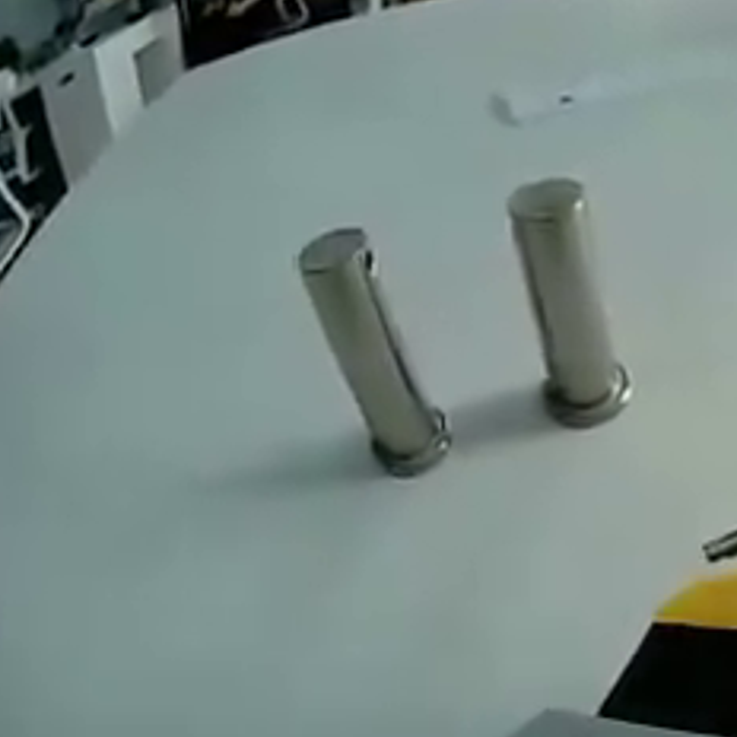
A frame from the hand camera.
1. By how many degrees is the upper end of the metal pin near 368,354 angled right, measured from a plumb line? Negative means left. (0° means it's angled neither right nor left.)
-1
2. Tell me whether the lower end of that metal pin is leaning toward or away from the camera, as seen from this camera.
Away from the camera.
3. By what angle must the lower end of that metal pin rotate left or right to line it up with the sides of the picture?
Turn it 24 degrees left.
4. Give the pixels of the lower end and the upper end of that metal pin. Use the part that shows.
425,468 and 321,235
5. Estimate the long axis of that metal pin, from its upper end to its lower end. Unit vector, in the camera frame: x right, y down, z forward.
(0.37, 0.75, 0.55)
